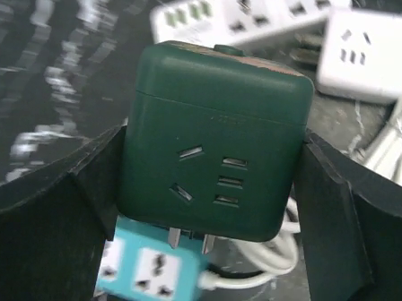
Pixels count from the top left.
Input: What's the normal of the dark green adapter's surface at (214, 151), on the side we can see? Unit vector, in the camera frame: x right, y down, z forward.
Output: x=-0.08, y=0.31, z=-0.95
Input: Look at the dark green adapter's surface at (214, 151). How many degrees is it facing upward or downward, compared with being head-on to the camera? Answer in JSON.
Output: {"direction": "down", "degrees": 18}
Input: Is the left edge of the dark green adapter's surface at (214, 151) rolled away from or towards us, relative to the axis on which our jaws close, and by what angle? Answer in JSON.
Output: {"direction": "away", "degrees": 1}
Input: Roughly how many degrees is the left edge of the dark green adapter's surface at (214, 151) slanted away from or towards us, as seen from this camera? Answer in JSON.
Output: {"direction": "away", "degrees": 3}
